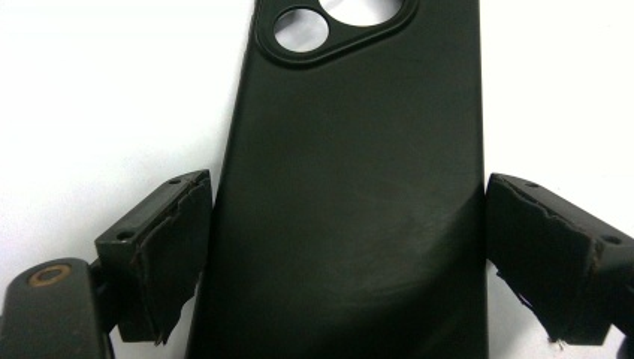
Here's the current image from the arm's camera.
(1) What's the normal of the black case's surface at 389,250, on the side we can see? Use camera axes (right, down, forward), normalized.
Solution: x=-0.07, y=-0.22, z=-0.97
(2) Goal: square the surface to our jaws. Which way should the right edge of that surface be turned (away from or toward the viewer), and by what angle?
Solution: turn it away from the viewer by 4 degrees
